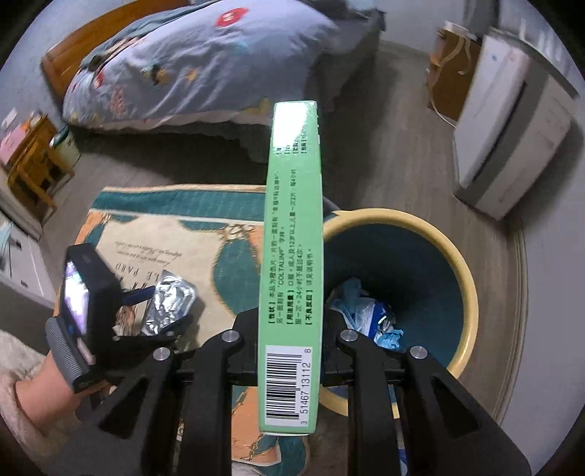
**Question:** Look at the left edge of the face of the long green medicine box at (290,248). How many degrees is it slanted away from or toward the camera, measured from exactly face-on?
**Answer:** away by 5°

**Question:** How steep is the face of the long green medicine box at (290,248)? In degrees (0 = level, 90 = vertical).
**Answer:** 12°

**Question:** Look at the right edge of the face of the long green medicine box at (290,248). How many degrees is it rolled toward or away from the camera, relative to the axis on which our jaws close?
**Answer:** toward by 6°

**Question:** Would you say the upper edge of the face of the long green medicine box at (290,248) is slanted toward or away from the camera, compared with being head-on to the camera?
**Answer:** away

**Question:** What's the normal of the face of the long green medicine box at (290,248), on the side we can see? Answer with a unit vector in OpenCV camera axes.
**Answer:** (-0.08, -0.28, -0.96)

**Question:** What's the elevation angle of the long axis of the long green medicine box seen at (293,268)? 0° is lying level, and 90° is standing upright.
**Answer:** 12°

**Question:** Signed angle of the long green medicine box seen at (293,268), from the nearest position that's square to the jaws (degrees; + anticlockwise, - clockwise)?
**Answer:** -1

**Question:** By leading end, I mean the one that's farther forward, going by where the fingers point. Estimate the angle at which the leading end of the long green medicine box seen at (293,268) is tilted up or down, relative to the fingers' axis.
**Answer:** up by 59°

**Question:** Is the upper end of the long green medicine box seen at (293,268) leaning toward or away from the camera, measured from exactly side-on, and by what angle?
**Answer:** away by 17°

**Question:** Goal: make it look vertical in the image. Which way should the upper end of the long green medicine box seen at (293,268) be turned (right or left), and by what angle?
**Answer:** turn it left by 1°

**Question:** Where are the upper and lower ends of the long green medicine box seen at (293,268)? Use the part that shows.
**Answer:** (295,100) and (289,435)

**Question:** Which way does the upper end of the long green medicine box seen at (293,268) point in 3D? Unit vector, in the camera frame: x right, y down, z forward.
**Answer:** (0.02, -0.96, 0.29)

